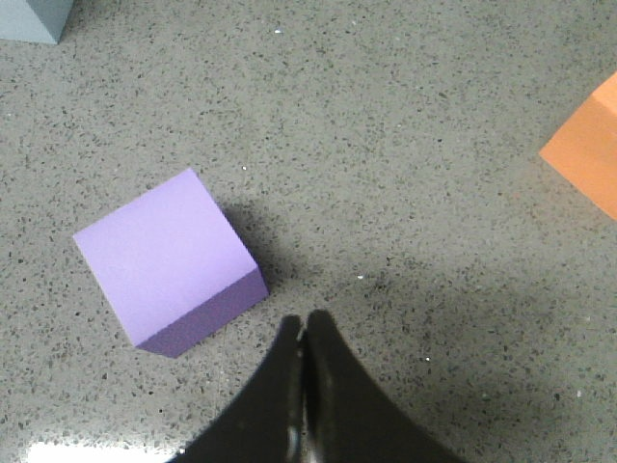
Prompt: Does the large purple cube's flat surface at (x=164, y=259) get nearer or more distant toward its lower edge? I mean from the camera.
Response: nearer

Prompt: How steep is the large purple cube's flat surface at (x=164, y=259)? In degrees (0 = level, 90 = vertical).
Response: 1°

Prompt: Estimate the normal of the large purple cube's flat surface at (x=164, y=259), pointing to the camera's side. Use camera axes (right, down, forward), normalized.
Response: (0.01, -0.31, -0.95)

